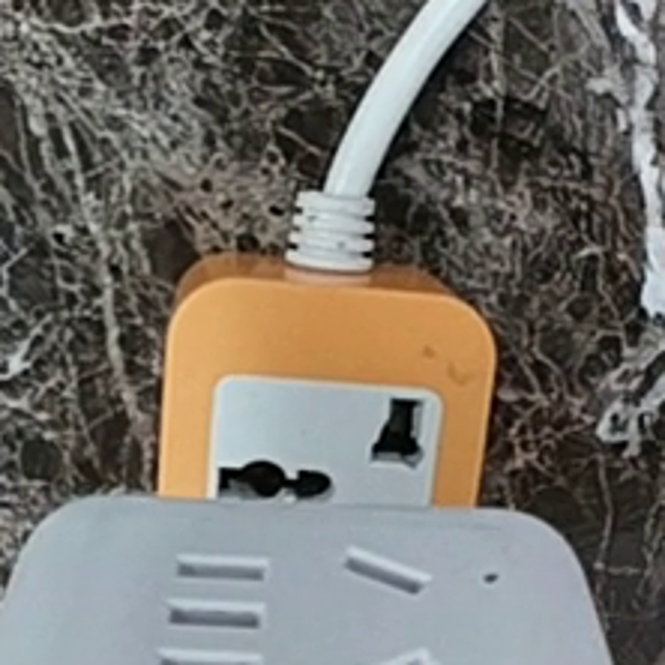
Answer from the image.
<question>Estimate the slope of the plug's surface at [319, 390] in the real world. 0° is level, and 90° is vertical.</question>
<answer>1°</answer>
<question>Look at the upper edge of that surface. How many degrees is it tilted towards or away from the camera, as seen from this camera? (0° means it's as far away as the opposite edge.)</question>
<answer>13° towards</answer>
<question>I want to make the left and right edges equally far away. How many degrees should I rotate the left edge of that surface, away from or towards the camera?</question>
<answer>Turn it 4° away from the camera</answer>
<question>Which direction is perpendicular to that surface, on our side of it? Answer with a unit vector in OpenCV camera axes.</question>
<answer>x=0.09, y=0.17, z=-0.98</answer>
